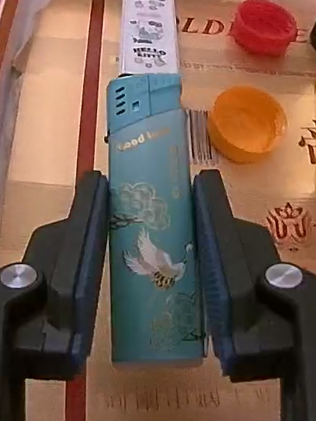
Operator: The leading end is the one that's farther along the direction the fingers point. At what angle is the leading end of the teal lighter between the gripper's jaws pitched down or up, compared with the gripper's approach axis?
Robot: 39° up
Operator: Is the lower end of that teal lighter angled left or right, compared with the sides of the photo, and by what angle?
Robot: 4° right
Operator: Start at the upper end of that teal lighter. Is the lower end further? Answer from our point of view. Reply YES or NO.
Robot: NO
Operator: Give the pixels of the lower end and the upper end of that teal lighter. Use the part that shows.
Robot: (162, 367) and (143, 73)
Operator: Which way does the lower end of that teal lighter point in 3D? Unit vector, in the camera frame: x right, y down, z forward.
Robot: [0.07, 0.95, -0.30]
